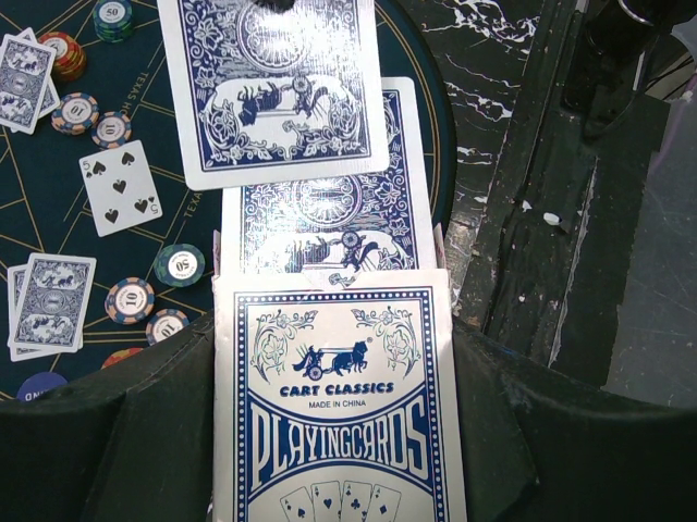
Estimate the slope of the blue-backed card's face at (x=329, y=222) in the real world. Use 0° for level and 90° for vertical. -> 5°
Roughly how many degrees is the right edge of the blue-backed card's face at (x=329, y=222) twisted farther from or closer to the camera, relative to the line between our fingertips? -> 1° farther
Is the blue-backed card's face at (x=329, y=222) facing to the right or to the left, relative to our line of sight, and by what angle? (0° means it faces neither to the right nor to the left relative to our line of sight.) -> 0°
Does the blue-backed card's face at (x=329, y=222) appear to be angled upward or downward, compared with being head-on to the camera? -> up
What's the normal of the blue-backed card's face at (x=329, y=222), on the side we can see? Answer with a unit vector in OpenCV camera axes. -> [0.04, -0.32, -0.95]
